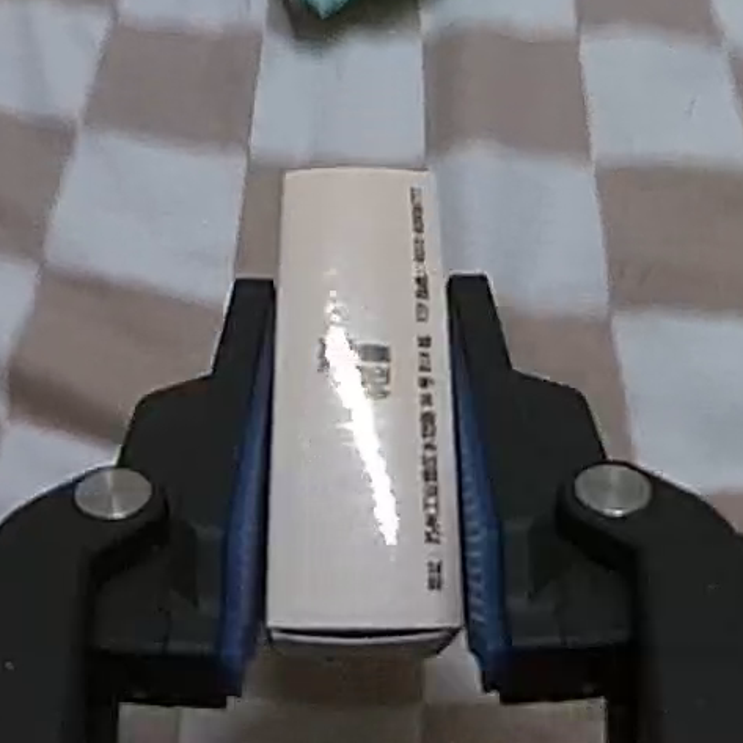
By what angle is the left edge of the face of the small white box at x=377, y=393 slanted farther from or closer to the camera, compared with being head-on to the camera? 0°
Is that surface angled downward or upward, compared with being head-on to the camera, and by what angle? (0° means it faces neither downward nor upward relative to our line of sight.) 25° upward
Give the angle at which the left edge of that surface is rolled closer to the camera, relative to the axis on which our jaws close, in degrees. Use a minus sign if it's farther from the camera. -2
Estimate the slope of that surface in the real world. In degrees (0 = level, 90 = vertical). 3°
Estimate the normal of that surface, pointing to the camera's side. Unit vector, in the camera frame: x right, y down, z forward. (0.00, -0.44, -0.90)
